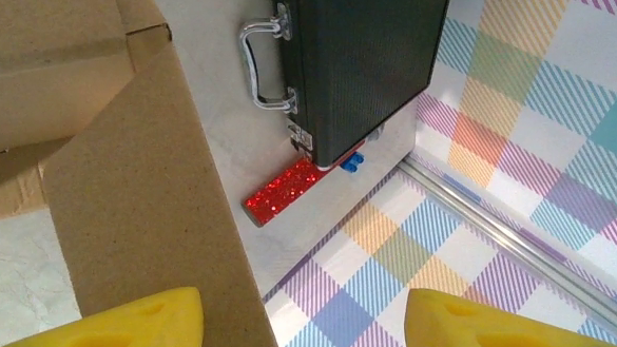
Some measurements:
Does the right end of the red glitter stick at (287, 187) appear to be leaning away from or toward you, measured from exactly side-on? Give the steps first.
Ends: right (323, 157); left (250, 217)
Axis, left to right (right, down, forward): [0.76, -0.61, 0.23]
Result: Away.
